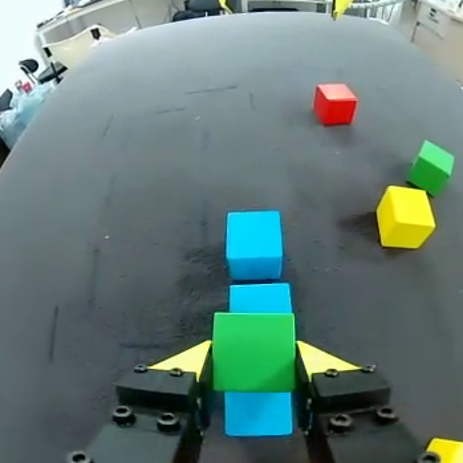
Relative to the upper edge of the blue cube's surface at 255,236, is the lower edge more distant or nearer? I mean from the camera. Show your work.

Normal (right, down, forward): x=-0.09, y=-0.52, z=-0.85
Result: Nearer

